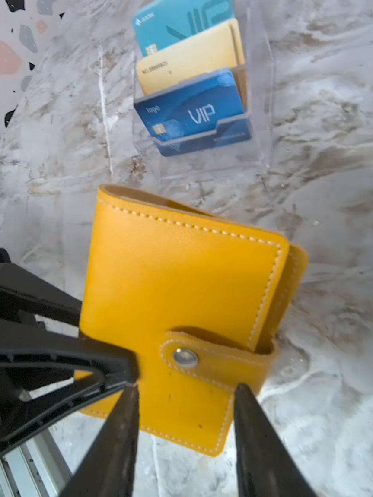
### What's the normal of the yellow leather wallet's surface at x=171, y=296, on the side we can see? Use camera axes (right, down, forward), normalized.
[-0.18, 0.37, -0.91]

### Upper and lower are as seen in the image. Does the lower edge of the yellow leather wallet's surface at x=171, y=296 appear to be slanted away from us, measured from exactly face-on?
Yes

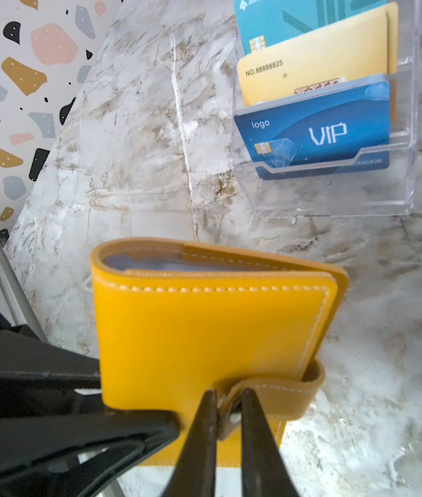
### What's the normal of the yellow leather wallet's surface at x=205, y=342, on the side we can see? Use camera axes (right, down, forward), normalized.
[-0.01, 0.55, -0.83]

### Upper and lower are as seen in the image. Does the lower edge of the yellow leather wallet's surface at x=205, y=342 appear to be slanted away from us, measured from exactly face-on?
Yes

